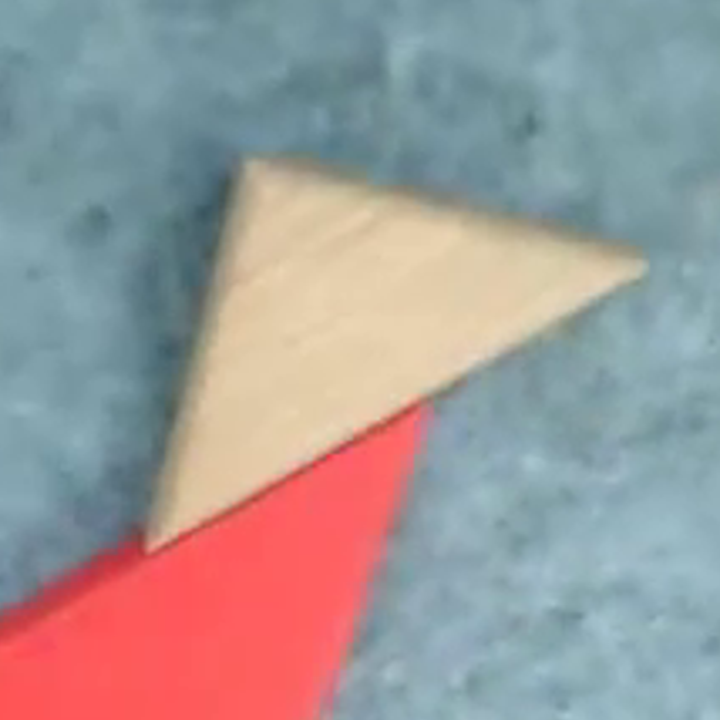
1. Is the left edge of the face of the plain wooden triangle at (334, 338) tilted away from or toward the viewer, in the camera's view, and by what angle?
7° toward
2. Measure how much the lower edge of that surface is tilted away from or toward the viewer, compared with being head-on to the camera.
16° away
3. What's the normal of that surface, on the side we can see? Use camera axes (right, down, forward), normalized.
x=0.14, y=0.28, z=-0.95
